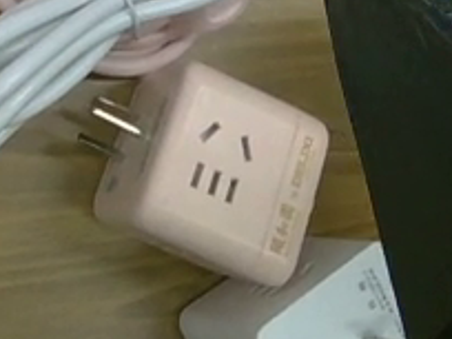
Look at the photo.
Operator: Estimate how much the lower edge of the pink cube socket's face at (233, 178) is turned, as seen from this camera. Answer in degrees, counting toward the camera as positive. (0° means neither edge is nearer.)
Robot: 1
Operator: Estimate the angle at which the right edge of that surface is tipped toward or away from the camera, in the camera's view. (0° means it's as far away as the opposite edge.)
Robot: Away from the camera by 24 degrees.
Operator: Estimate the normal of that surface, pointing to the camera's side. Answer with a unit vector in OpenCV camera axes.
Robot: (0.41, -0.03, -0.91)
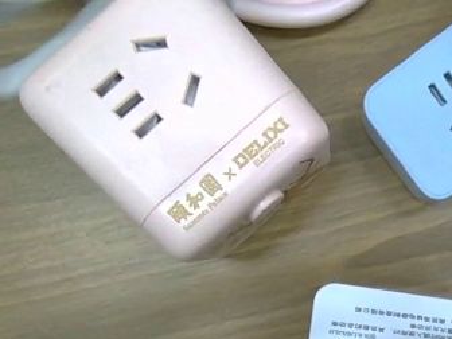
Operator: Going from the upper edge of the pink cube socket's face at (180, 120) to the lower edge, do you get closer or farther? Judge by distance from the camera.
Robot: Closer.
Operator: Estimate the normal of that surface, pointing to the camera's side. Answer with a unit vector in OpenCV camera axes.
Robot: (-0.18, -0.14, -0.97)
